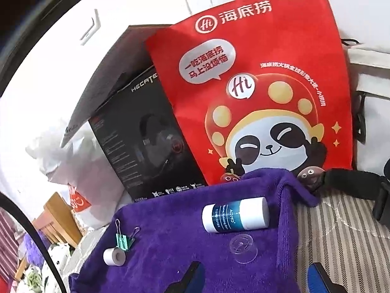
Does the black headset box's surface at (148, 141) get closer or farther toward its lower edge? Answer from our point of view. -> farther
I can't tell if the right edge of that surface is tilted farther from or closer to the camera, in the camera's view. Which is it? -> closer
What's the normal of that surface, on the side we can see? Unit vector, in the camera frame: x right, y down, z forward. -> [-0.38, 0.41, -0.83]
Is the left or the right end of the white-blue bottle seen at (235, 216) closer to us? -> right
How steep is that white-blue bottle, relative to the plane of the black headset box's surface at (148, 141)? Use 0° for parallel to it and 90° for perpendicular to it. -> 2 deg
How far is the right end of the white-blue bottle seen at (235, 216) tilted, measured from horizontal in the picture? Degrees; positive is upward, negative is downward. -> 7
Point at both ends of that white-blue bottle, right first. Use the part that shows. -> (269, 212) and (201, 221)
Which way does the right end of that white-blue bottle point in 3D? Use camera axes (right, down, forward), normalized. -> [0.85, -0.25, -0.47]
